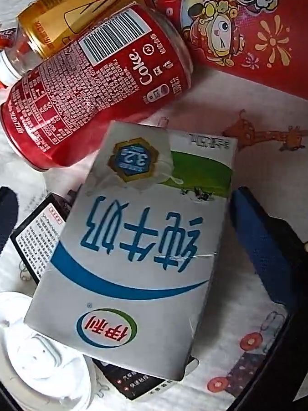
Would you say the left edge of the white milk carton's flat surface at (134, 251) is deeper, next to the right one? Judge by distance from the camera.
Yes
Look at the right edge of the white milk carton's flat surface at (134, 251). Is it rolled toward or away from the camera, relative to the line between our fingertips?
Toward the camera
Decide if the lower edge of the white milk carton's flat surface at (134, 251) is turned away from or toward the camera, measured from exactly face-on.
Toward the camera
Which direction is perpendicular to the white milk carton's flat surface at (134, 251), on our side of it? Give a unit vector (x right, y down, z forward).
[-0.09, -0.39, -0.92]
